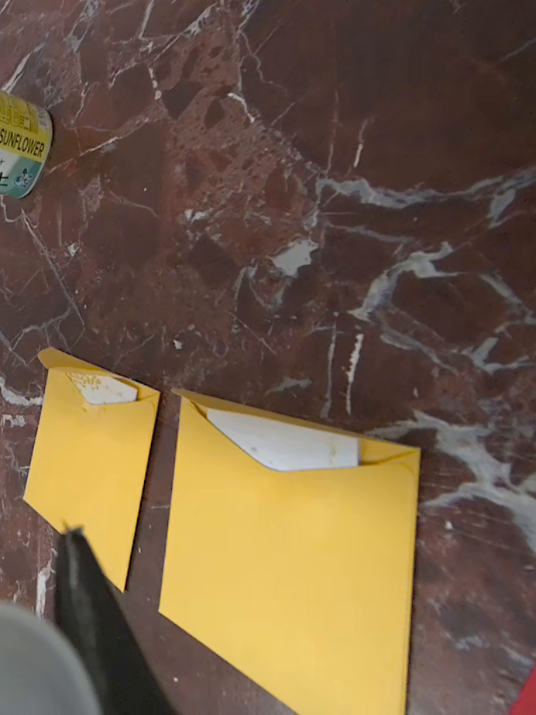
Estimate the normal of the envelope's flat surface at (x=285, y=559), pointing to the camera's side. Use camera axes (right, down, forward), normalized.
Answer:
(-0.54, -0.06, -0.84)
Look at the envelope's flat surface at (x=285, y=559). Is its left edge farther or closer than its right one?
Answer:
Farther
